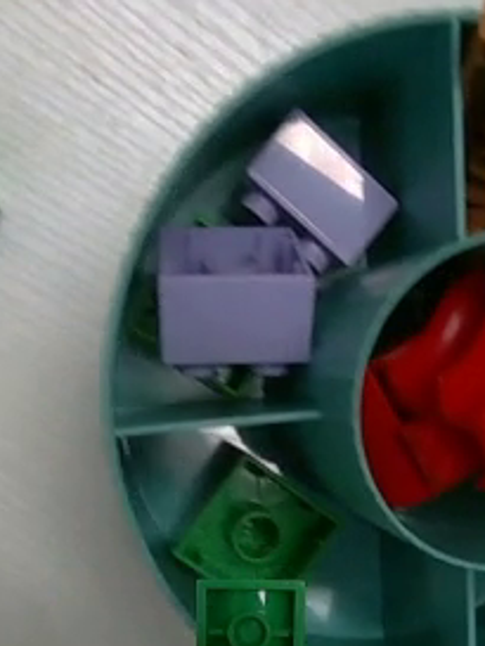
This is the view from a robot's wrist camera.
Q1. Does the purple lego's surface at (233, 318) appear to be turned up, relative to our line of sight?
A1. Nope.

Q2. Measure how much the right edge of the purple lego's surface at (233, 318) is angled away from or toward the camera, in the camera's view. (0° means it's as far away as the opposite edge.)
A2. 8° away from the camera.

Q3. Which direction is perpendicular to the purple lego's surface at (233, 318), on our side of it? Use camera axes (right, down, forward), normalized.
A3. [0.13, 0.33, -0.93]

